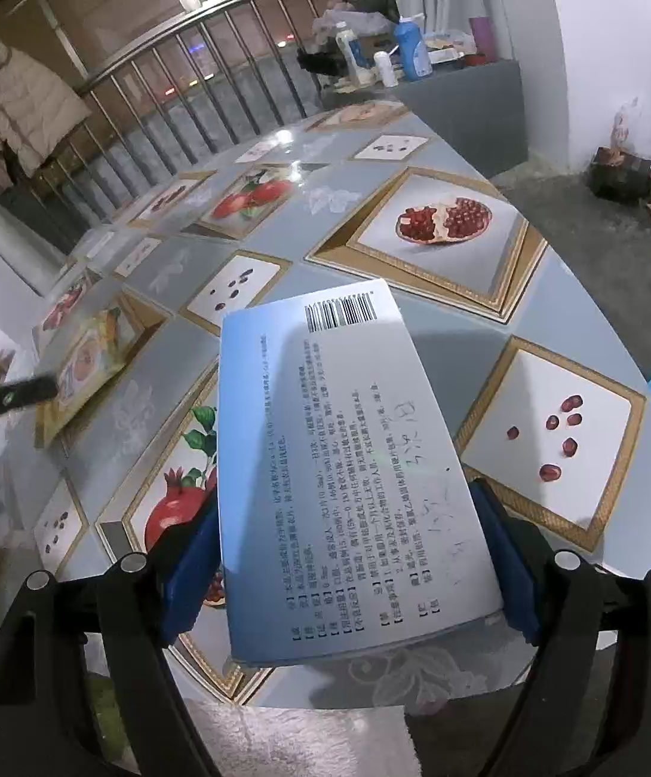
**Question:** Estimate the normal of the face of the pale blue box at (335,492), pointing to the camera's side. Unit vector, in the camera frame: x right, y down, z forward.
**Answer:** x=-0.17, y=-0.60, z=-0.78

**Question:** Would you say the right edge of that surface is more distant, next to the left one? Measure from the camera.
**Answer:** No

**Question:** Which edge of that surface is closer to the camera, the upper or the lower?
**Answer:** The lower edge

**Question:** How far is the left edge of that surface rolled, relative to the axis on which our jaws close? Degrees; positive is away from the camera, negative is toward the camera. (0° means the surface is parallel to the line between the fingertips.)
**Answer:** 7

